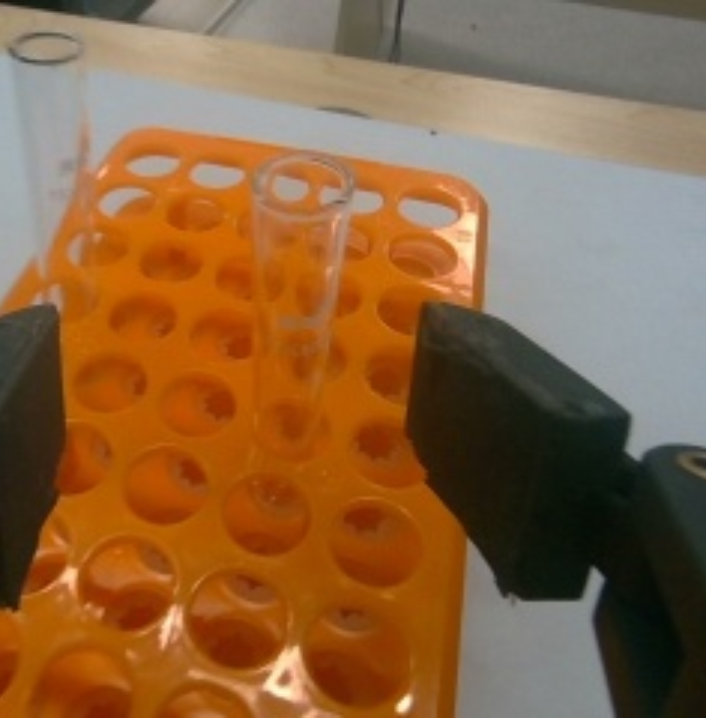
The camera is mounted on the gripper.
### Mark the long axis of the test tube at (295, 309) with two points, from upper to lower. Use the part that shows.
(302, 154) and (287, 459)

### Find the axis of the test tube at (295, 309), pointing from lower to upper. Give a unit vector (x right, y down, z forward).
(0.10, -0.63, -0.77)

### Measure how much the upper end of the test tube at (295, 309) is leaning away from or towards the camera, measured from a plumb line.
Towards by 1 degree

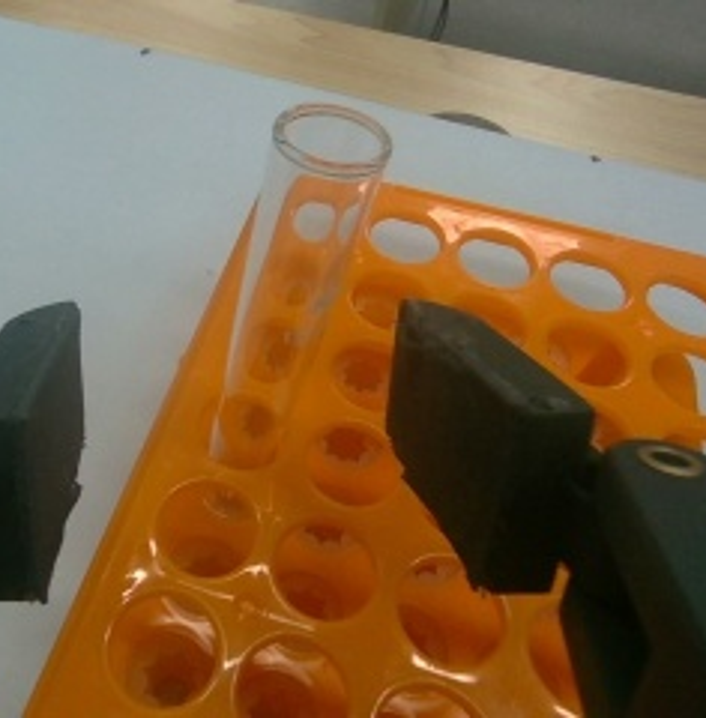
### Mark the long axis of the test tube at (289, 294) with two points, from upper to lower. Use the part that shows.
(347, 108) and (235, 467)

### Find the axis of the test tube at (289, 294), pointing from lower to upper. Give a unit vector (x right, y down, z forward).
(0.28, -0.58, -0.77)

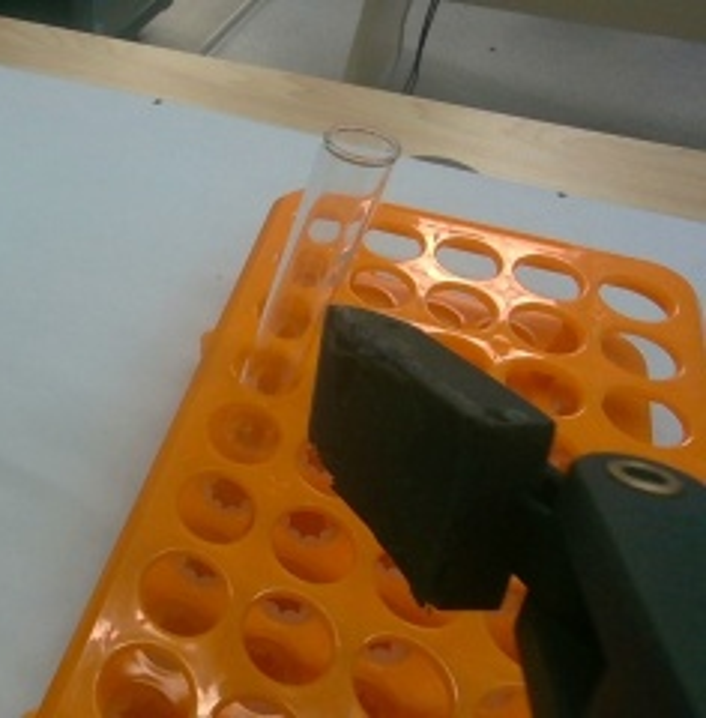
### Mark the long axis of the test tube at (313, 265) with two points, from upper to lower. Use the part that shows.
(370, 129) and (261, 388)

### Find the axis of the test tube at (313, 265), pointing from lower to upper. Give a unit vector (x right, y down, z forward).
(0.30, -0.53, -0.80)

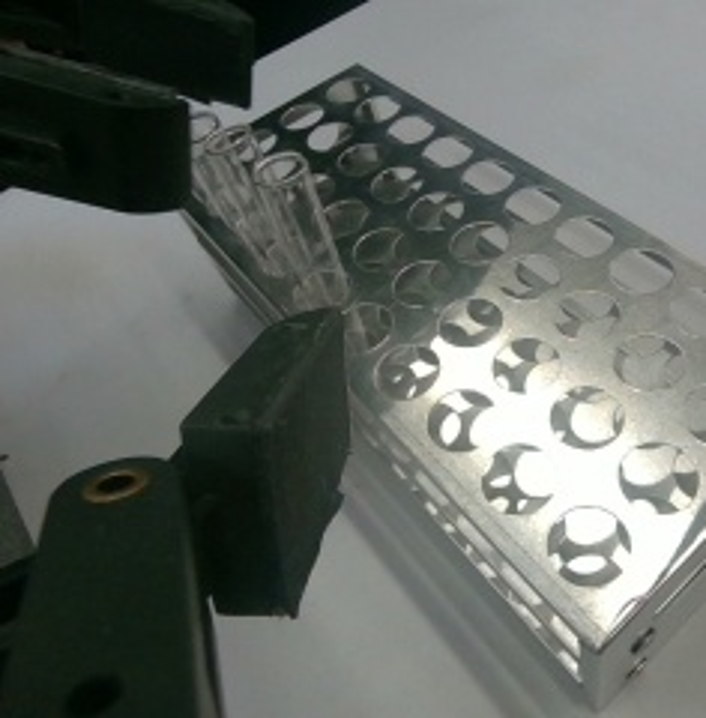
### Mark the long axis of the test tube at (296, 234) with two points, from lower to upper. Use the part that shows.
(321, 309) and (269, 155)

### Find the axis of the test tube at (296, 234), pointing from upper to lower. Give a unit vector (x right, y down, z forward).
(0.27, 0.76, -0.59)

